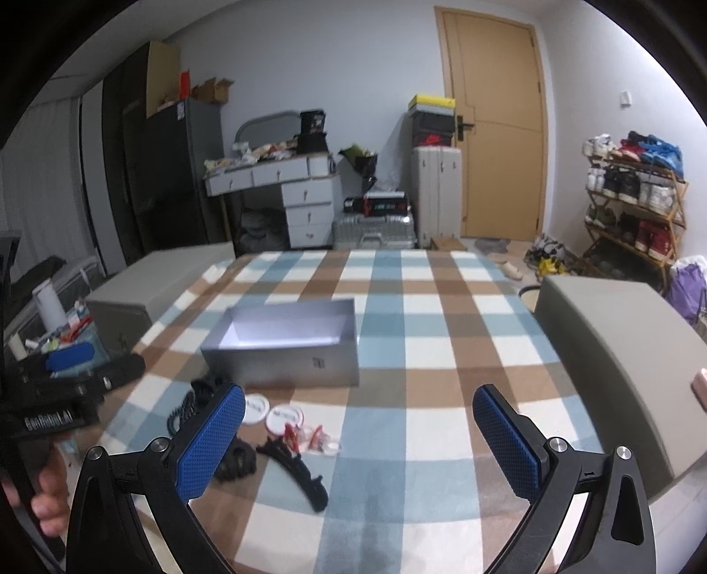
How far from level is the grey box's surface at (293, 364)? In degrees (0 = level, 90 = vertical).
89°
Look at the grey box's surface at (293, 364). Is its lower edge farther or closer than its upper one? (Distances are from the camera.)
Farther
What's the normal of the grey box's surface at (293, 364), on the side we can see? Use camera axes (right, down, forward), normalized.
(0.02, 0.43, -0.90)
